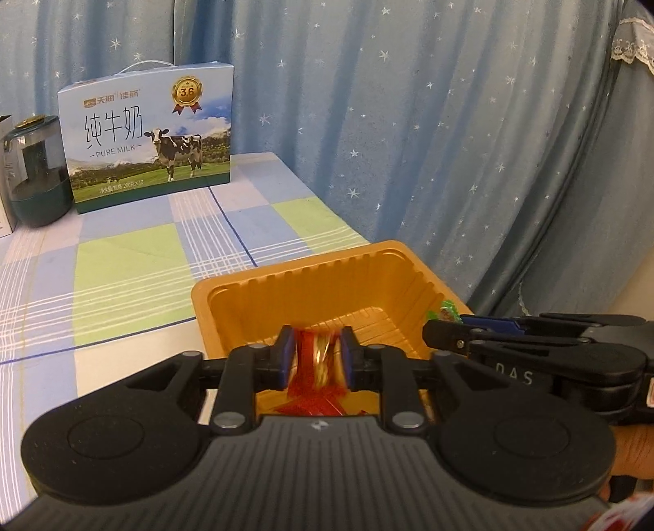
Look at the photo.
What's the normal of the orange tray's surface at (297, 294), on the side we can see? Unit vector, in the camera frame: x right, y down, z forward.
x=0.49, y=0.39, z=-0.78

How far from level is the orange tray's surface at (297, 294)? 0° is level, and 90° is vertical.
73 deg.

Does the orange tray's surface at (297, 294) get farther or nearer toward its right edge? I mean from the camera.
Farther.

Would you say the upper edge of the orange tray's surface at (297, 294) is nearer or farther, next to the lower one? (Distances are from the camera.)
Nearer.

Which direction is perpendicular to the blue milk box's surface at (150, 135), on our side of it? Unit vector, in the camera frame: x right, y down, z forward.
x=0.52, y=0.58, z=-0.63

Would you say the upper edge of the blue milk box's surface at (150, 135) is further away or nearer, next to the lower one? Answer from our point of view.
Nearer.

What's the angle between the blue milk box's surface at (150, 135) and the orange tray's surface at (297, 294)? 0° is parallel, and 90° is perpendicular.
14 deg.

